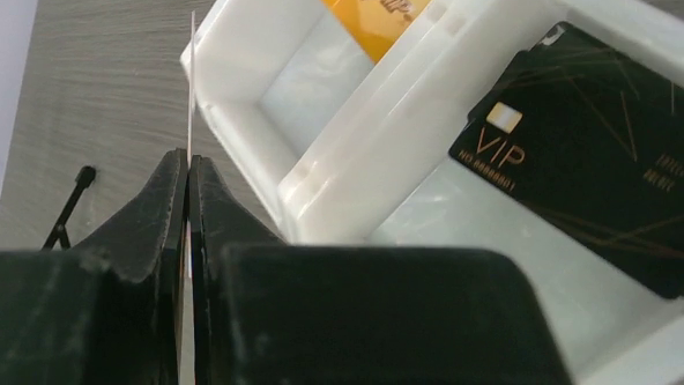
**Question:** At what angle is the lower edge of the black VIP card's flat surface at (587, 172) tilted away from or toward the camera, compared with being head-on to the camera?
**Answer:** Toward by 4 deg.

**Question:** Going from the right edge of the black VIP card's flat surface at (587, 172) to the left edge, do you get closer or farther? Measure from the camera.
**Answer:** Farther.

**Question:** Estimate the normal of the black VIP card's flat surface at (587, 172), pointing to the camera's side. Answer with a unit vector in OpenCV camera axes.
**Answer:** (-0.53, -0.05, -0.85)

